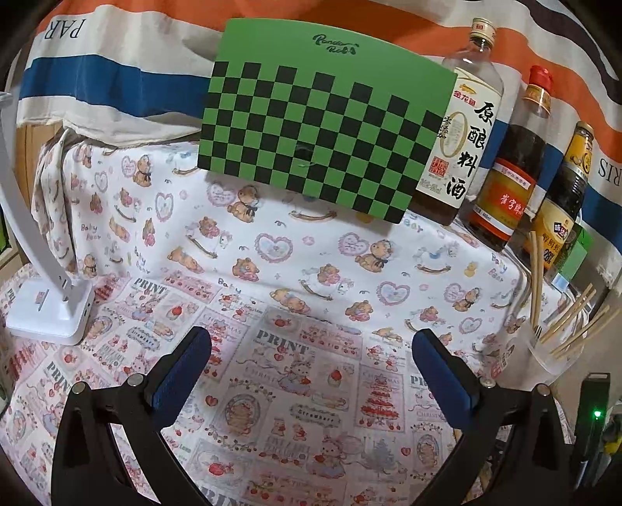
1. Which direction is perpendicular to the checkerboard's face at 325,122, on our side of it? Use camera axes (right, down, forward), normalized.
(-0.13, 0.53, -0.83)
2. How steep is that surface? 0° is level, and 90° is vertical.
86°.
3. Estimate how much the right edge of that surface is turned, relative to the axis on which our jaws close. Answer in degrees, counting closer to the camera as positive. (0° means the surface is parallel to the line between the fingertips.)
8
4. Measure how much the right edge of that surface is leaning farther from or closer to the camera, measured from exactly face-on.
4° closer to the camera.
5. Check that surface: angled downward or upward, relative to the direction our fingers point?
Downward.
